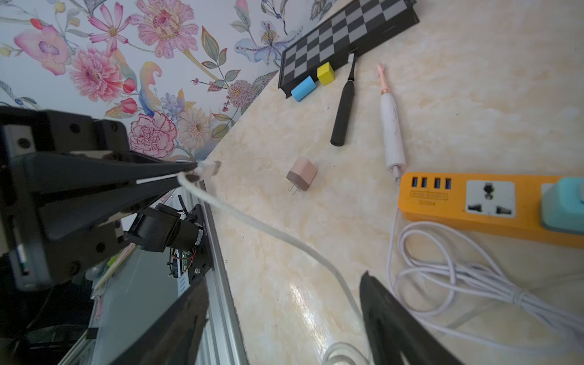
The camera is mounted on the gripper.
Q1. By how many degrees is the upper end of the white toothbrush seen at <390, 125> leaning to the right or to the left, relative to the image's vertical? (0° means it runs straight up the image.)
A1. left by 8°

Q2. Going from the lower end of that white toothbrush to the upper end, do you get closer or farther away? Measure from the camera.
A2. farther away

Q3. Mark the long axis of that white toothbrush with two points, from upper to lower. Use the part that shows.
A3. <381, 62> and <399, 184>

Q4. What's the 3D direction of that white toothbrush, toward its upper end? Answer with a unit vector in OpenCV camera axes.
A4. (0.12, -0.87, 0.47)

